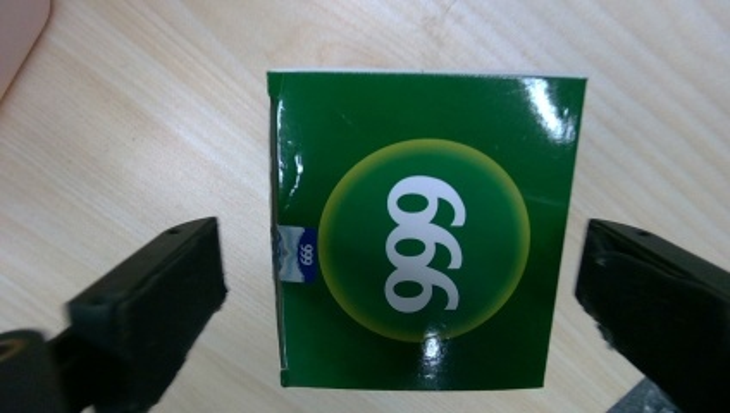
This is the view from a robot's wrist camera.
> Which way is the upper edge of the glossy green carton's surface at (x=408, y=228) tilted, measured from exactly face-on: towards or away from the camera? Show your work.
Normal (right, down, forward): x=0.00, y=0.22, z=-0.97
Result: Towards
